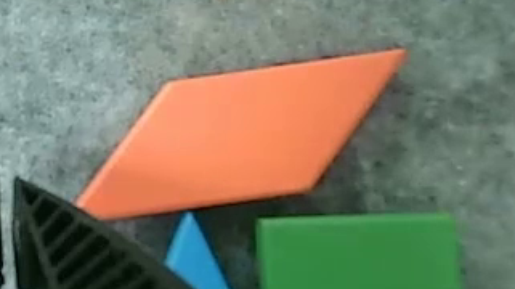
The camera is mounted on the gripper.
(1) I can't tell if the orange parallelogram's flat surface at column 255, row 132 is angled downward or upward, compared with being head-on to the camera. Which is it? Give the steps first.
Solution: Normal (right, down, forward): [0.15, -0.19, -0.97]
Result: Up
